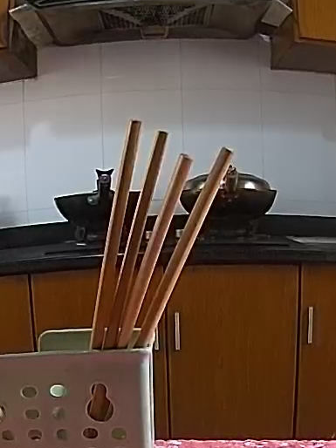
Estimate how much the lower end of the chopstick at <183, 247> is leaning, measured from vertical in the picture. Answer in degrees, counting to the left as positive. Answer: 25
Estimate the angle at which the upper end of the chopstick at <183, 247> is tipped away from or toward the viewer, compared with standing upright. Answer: toward the viewer by 7°
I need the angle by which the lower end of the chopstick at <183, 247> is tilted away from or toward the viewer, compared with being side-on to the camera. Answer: away from the viewer by 9°
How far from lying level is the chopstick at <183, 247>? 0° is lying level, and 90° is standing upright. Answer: 64°
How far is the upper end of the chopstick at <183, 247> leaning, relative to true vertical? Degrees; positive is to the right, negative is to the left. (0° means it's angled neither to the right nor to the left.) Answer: 25
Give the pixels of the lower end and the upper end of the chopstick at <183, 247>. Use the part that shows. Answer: <138, 346> and <230, 149>
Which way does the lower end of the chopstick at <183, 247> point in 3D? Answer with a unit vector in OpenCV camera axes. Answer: (-0.40, 0.91, 0.12)
